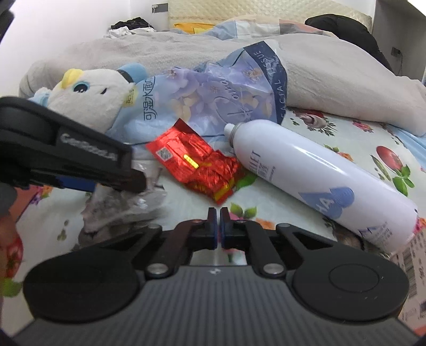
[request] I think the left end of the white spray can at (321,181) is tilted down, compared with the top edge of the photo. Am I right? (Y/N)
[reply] N
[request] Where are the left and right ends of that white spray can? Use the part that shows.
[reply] (226,124) and (407,245)
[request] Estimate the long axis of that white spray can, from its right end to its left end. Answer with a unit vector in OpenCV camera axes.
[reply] (-0.72, -0.53, 0.45)
